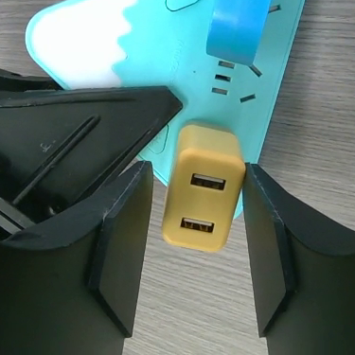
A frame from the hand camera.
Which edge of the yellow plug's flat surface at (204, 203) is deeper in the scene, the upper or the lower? lower
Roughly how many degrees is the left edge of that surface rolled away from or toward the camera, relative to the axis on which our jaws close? 0°
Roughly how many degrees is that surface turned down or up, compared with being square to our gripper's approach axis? 35° up
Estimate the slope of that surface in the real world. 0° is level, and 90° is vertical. 24°
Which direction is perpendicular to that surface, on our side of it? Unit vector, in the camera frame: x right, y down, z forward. [-0.07, 0.38, -0.92]
